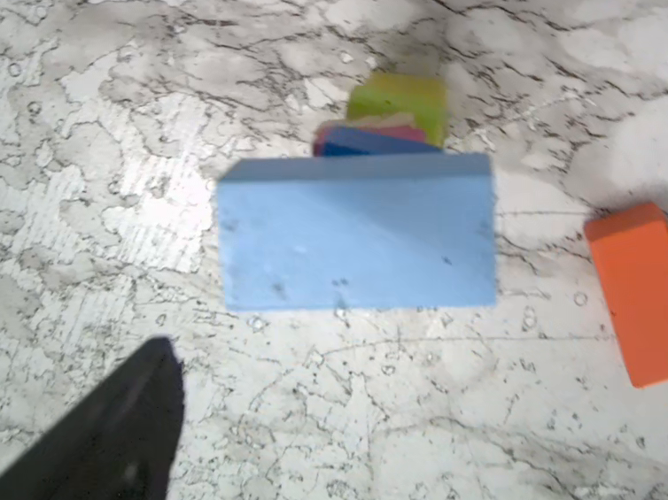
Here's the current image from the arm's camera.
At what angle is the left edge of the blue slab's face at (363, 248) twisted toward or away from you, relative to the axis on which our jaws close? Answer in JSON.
{"direction": "away", "degrees": 2}
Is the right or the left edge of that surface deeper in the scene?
The left edge.
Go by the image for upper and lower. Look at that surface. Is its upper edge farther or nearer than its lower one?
Nearer.
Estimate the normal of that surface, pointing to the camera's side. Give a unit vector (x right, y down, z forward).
x=-0.20, y=0.43, z=-0.88
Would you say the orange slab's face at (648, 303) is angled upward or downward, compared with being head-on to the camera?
Down.
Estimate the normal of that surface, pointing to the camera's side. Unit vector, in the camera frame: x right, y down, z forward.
x=-0.21, y=0.45, z=-0.87
